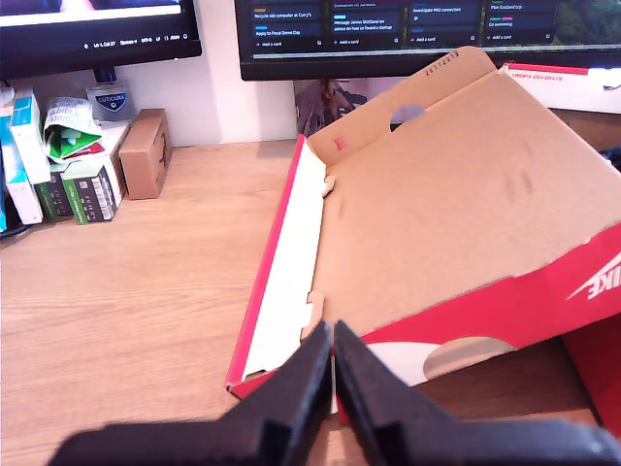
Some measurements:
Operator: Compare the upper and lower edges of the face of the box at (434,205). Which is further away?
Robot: upper
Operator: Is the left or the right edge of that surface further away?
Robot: left
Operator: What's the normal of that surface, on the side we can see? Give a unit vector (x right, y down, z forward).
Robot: (-0.57, -0.72, -0.39)
